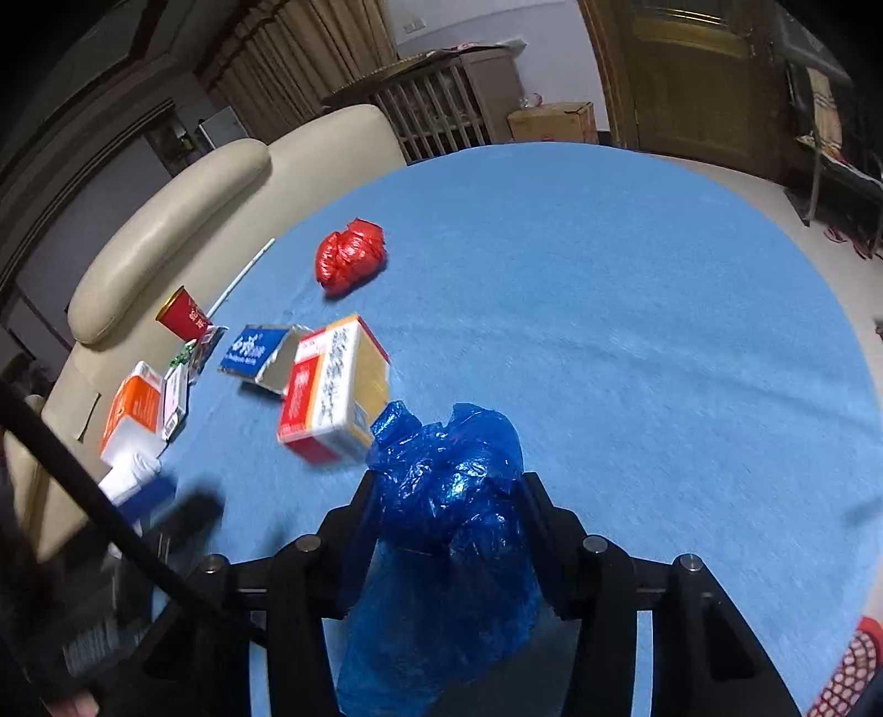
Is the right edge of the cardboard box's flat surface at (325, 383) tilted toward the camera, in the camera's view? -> Yep
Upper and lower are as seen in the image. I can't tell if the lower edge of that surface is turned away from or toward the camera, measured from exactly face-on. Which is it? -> Toward
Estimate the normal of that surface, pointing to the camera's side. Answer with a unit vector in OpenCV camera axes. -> [-0.34, -0.62, -0.71]
